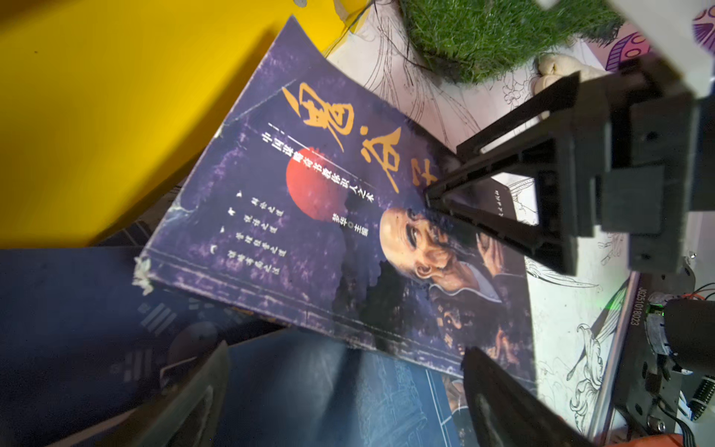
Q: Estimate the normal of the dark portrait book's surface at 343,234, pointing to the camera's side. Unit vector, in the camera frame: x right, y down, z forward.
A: (0.50, -0.29, -0.82)
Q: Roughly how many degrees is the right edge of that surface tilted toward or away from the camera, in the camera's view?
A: Away by 28 deg
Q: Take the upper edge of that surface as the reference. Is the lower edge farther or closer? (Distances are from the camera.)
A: Closer
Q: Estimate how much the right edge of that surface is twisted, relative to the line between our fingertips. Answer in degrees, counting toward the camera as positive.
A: -28
